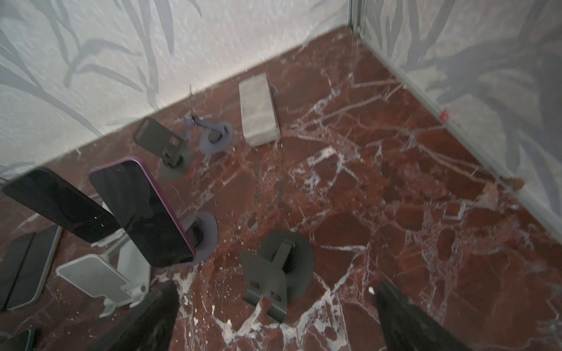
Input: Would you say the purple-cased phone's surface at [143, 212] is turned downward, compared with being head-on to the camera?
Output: yep
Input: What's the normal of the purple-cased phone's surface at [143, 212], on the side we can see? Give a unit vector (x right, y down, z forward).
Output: (0.00, 0.41, -0.91)
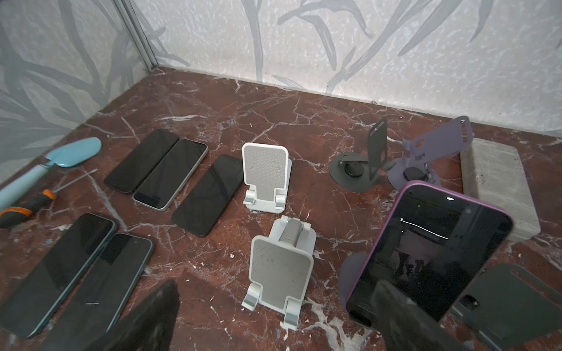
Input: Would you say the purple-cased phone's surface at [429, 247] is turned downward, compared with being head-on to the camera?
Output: yep
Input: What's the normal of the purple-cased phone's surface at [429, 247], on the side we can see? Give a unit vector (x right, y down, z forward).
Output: (-0.36, 0.26, -0.90)
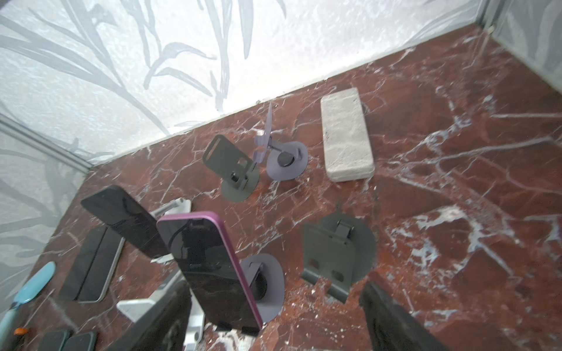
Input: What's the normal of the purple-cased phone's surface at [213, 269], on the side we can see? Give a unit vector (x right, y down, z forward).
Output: (-0.24, 0.42, -0.88)
